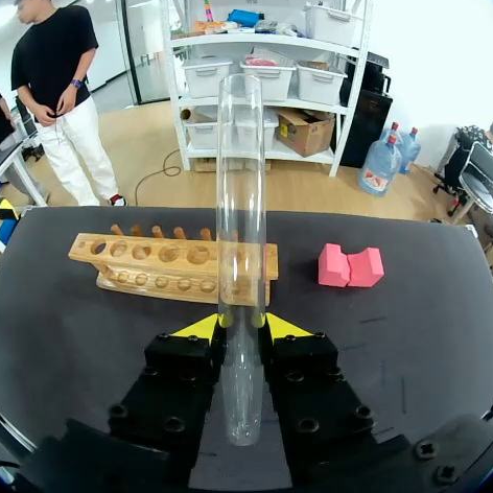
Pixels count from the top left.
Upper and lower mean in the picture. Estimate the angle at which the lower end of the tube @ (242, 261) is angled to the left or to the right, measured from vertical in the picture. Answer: 0 degrees
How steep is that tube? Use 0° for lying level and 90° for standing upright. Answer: 34 degrees
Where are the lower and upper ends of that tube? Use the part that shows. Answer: (243, 445) and (244, 74)
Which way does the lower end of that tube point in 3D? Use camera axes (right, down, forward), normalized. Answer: (-0.01, 1.00, 0.01)
